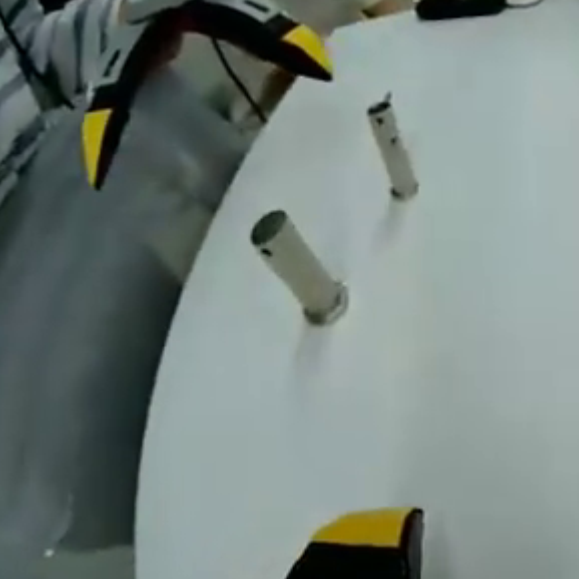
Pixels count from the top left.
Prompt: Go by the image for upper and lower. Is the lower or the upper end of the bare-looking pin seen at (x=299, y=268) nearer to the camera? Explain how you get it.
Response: Ends: upper (x=261, y=218); lower (x=338, y=317)
Axis, lower to upper (right, down, forward): (-0.50, -0.53, -0.68)
Result: upper

